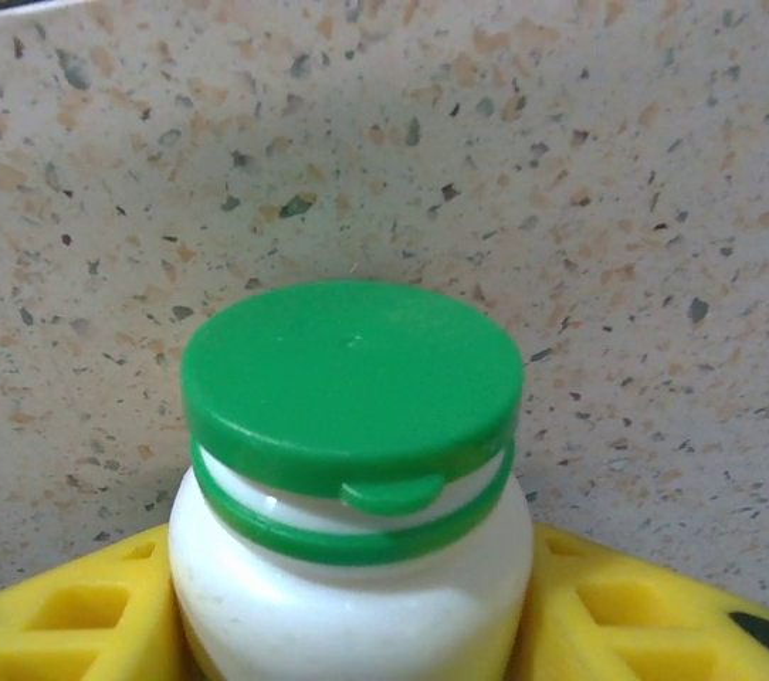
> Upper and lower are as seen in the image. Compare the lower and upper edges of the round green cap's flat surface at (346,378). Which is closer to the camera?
lower
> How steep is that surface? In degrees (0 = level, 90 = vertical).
87°
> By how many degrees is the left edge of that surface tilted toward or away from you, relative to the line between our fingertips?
toward by 1°
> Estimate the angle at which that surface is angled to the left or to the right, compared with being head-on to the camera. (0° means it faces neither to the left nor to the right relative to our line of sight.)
0°
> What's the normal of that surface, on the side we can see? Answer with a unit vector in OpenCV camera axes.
(0.04, -0.84, -0.54)
